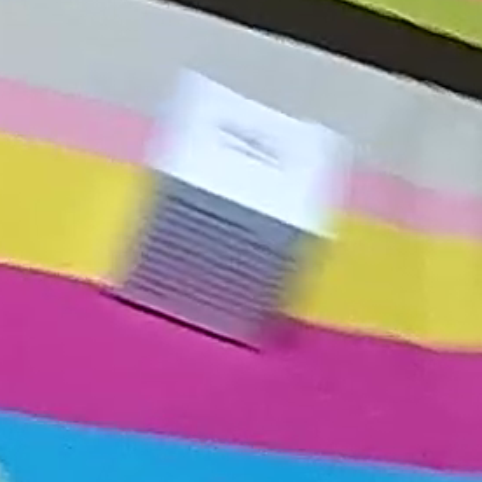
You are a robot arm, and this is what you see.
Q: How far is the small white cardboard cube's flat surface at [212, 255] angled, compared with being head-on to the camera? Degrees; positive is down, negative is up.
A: 38
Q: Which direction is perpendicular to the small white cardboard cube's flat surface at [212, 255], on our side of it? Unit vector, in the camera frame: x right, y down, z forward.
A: x=-0.13, y=0.60, z=-0.79
